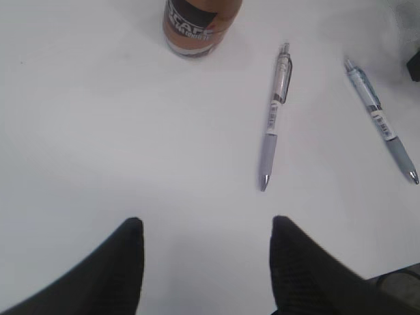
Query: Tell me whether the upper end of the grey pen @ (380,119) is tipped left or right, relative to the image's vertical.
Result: left
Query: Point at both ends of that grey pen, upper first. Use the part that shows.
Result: (347,57) and (415,185)
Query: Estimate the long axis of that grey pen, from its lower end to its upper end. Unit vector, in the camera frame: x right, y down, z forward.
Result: (-0.48, -0.87, -0.05)
